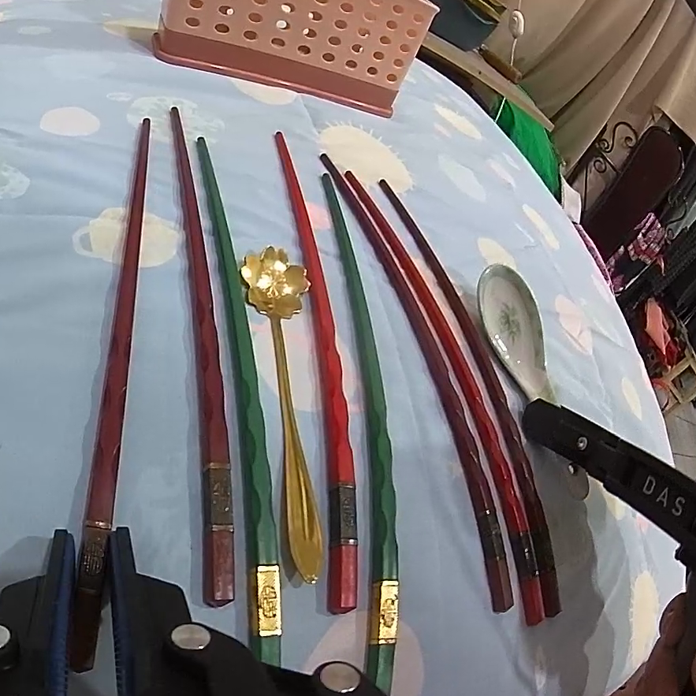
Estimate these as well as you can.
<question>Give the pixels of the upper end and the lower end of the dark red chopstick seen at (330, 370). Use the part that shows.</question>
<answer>(278, 132) and (341, 613)</answer>
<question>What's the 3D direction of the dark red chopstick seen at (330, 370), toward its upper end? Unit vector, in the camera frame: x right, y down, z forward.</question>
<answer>x=-0.14, y=-0.83, z=0.55</answer>
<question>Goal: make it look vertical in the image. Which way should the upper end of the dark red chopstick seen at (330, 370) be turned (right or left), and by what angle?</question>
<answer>turn it right by 7 degrees</answer>
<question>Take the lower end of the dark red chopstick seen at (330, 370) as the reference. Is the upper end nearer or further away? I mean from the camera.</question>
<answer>further away</answer>
